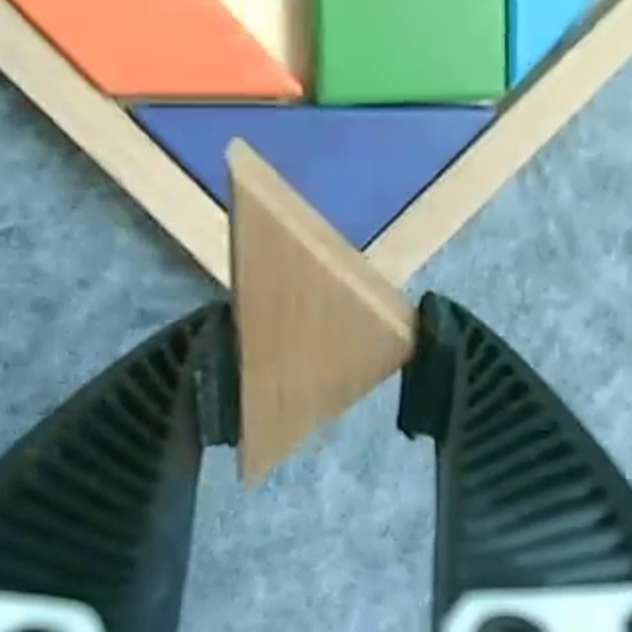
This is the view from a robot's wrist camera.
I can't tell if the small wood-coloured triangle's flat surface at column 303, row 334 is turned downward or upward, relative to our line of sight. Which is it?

down

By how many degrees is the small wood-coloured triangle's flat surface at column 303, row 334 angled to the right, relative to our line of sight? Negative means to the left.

7

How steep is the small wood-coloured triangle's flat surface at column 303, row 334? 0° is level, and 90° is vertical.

4 deg

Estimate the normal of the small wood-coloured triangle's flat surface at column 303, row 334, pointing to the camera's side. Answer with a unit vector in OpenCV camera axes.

x=0.12, y=0.33, z=-0.93

